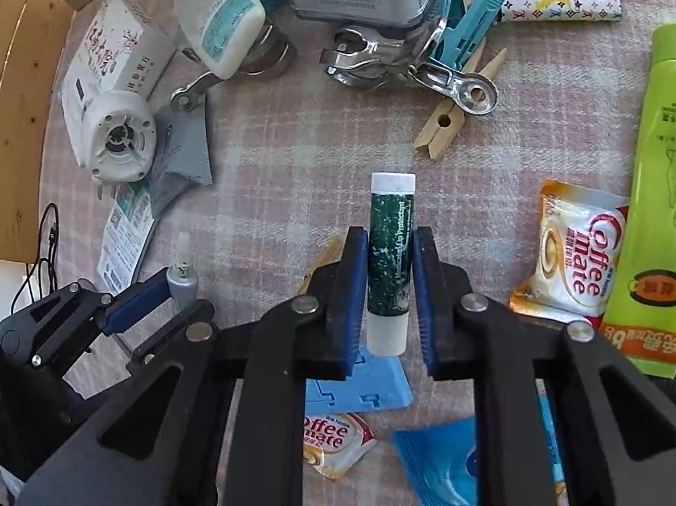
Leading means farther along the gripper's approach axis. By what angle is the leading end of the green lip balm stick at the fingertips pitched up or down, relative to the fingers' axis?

73 degrees up

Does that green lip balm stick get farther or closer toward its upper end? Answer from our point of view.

closer

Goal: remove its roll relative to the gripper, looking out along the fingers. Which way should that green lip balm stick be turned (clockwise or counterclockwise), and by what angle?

turn it 2 degrees counterclockwise

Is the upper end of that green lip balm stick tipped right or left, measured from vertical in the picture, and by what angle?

2 degrees right

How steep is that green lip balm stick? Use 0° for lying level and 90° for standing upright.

7 degrees

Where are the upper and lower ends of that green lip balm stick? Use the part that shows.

(391, 172) and (385, 356)

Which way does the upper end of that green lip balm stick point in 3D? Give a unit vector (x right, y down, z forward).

[0.01, -0.96, -0.27]

